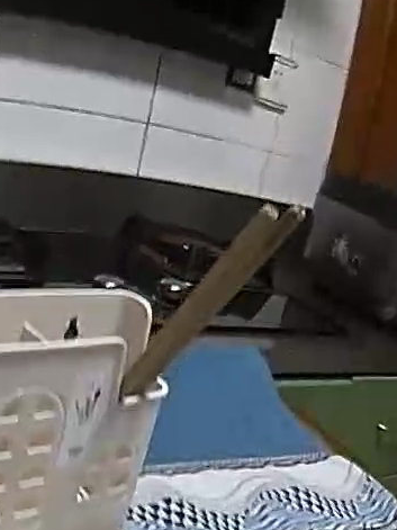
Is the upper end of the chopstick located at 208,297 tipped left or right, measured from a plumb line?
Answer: Right.
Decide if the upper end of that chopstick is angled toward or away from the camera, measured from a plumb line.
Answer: Toward.
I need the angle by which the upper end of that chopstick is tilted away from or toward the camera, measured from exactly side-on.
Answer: Toward by 33°.
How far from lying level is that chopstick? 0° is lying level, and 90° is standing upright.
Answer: 63°.
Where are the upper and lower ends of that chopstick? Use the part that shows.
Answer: 293,198 and 122,395
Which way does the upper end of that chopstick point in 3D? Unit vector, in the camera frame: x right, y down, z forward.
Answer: [0.55, -0.67, -0.50]
